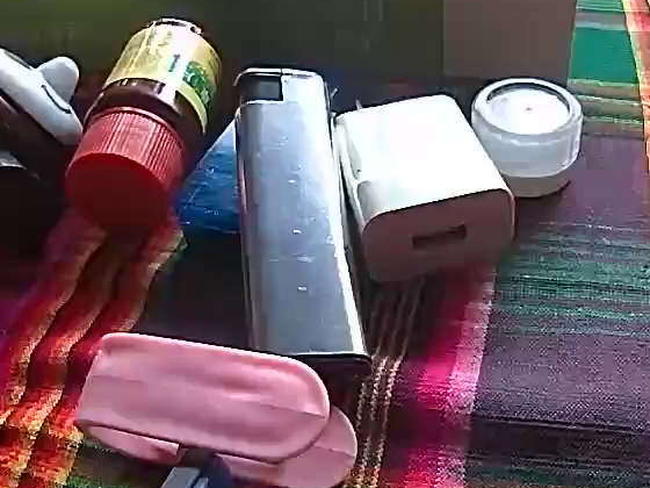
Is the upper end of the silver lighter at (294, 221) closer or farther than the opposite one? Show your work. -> Ends: upper (281, 64); lower (311, 379)
Axis, lower to upper (right, down, forward): x=-0.11, y=-0.81, z=0.57
Result: Farther
